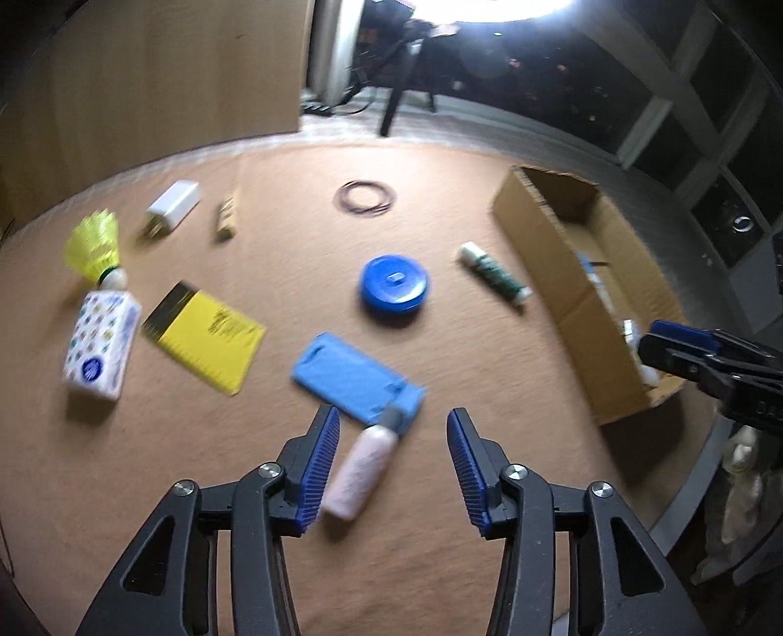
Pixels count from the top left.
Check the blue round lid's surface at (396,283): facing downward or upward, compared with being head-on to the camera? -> up
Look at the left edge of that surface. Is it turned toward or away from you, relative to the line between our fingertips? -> toward
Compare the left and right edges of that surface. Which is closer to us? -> left
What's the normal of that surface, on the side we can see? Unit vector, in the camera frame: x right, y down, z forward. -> x=0.19, y=-0.49, z=-0.85
